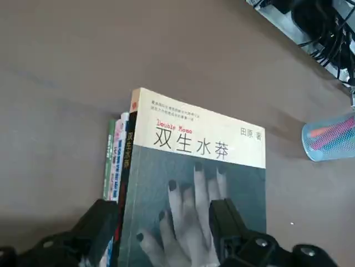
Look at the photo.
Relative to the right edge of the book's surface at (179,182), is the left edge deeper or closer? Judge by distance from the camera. closer
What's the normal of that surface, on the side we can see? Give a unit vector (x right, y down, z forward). [0.53, -0.13, -0.84]
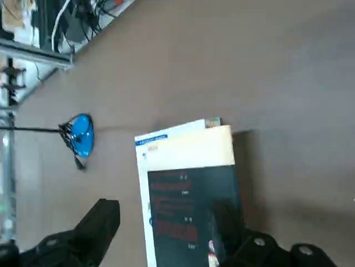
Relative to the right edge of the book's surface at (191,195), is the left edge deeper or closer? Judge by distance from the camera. deeper
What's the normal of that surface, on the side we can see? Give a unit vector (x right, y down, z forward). [-0.69, -0.04, -0.72]
